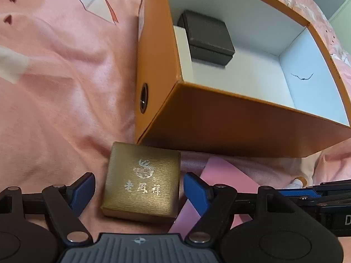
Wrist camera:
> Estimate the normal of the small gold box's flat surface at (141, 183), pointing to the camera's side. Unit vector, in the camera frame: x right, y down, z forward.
(0.23, -0.44, -0.87)
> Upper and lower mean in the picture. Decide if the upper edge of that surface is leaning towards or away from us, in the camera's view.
away
